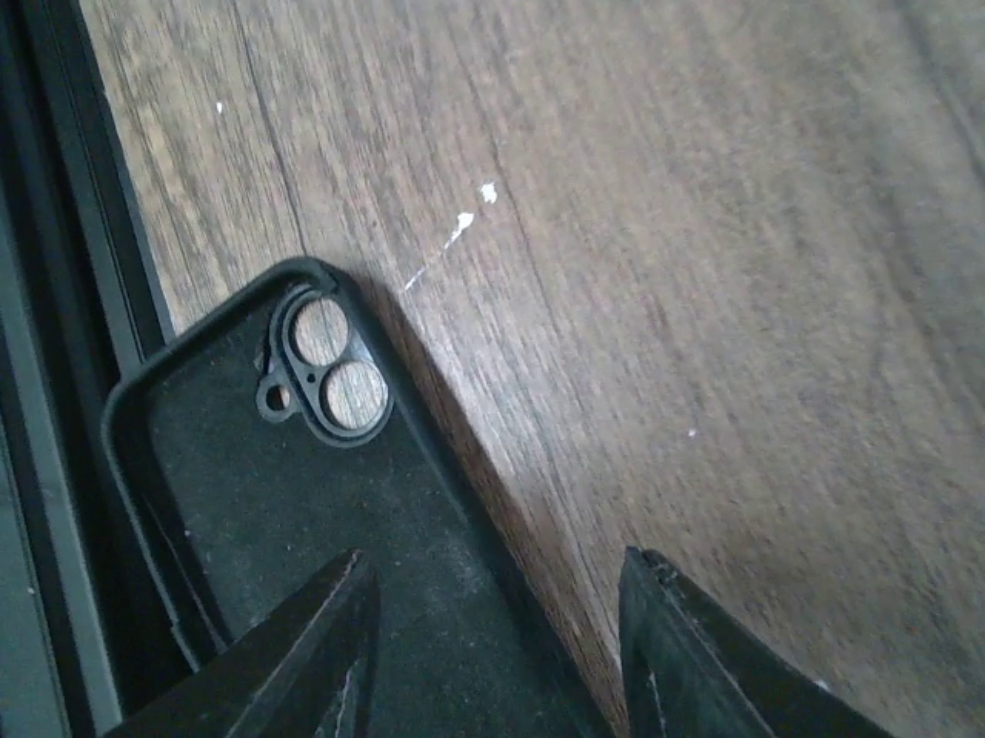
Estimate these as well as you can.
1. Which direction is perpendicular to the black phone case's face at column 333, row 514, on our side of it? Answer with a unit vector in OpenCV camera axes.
[-0.25, -0.09, -0.96]
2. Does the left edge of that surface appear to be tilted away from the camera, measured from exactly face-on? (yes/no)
Yes.
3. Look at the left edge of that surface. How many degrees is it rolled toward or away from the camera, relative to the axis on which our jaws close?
Away from the camera by 14 degrees.
